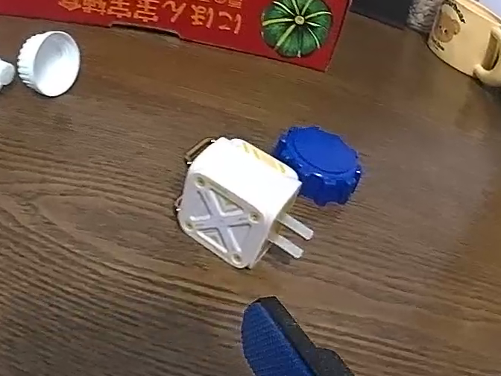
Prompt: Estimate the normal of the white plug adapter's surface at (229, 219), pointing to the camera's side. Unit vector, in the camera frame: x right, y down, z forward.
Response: (-0.48, 0.48, -0.74)

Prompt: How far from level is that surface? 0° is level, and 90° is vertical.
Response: 89 deg

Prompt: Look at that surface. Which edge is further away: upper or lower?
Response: lower

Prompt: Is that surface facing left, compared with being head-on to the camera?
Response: yep

